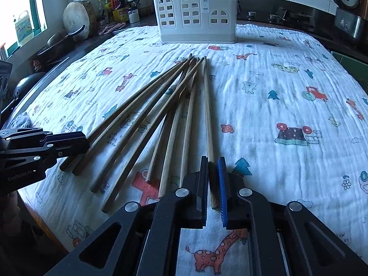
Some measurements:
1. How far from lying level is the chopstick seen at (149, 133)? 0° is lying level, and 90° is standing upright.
3 deg
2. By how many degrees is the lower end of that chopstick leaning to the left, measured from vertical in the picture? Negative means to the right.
33
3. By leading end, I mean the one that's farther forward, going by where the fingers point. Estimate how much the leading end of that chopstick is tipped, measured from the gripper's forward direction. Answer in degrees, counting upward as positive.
34
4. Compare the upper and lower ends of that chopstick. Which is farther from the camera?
upper
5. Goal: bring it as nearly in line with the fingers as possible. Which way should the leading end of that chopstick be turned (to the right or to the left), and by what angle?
turn it left by 21 deg
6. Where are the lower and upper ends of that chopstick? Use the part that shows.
(104, 212) and (203, 58)
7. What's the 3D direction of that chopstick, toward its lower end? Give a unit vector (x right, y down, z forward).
(-0.40, 0.78, -0.49)
